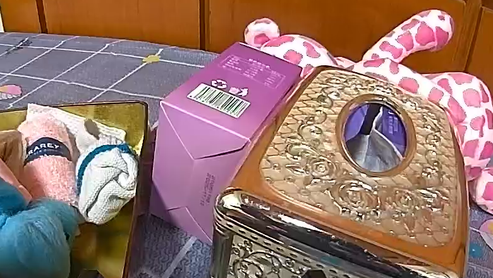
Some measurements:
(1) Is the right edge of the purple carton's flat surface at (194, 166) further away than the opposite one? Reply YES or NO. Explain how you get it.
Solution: Normal (right, down, forward): x=-0.36, y=0.46, z=-0.81
Result: NO
